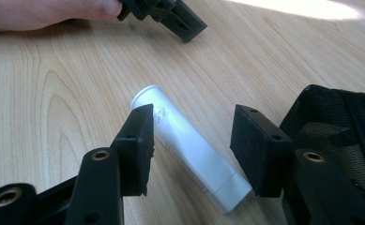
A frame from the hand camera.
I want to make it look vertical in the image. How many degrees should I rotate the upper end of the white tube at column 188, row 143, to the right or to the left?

turn it 39 degrees right

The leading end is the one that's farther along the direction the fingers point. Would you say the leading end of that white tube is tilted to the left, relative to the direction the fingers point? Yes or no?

yes

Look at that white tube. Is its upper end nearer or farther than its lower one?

farther

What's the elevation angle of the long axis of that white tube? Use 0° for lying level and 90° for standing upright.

3 degrees

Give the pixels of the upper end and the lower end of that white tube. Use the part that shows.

column 143, row 88 and column 238, row 203

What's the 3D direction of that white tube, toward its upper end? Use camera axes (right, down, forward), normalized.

x=-0.62, y=-0.71, z=0.34

